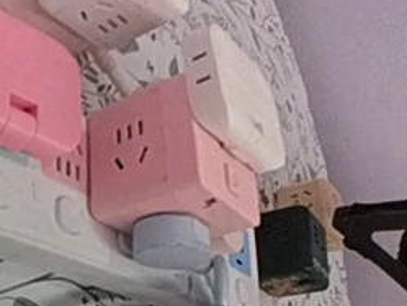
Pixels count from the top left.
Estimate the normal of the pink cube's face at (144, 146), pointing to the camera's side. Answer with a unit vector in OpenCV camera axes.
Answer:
(-0.38, -0.42, -0.83)
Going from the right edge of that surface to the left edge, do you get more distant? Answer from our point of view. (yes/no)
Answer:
yes
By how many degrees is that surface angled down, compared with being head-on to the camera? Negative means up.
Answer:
-28
